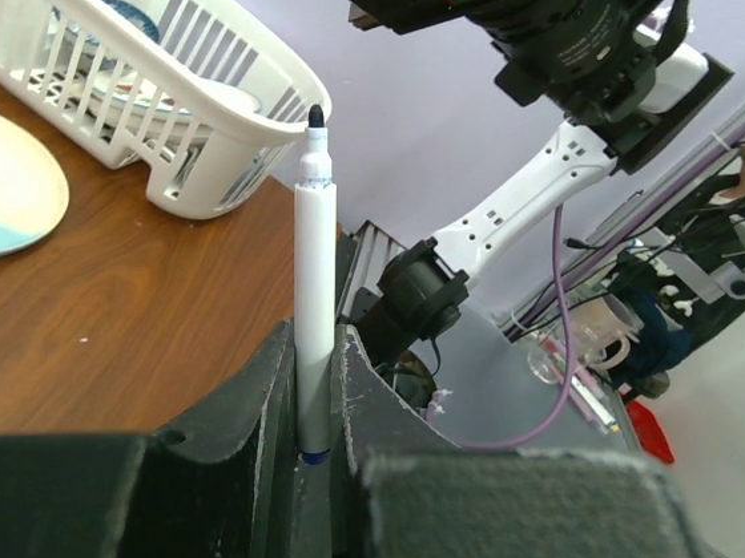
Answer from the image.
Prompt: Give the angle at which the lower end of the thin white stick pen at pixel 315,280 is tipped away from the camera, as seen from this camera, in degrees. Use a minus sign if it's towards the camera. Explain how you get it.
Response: Ends: lower 311,463; upper 318,105
Axis, upper to lower (right, down, forward): [-0.05, 0.95, 0.30]
Result: 20

